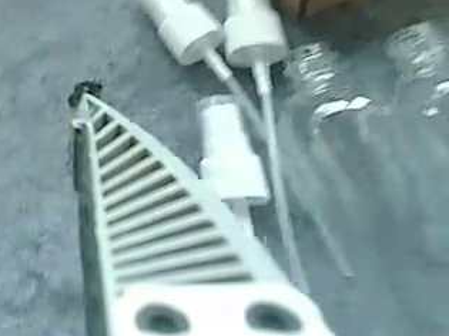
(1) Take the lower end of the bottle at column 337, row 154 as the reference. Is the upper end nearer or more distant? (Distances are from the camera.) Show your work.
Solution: Ends: upper column 308, row 44; lower column 368, row 274
Axis, lower to upper (right, down, forward): x=-0.13, y=-0.96, z=0.23
Result: More distant.
